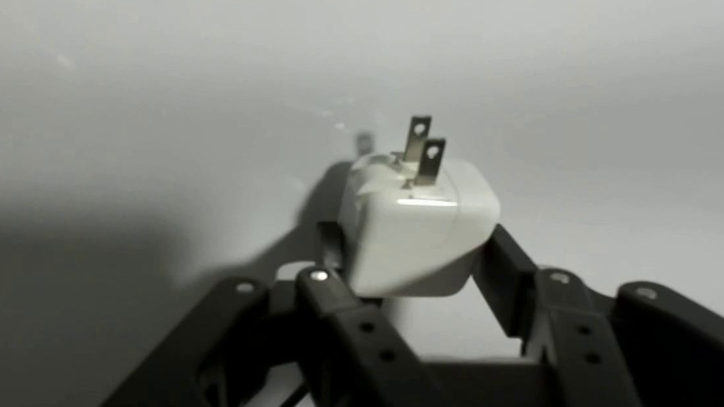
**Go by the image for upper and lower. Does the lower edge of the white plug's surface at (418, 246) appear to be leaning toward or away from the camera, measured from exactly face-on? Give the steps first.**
Normal (right, down, forward): x=0.20, y=0.52, z=-0.83
Result: away

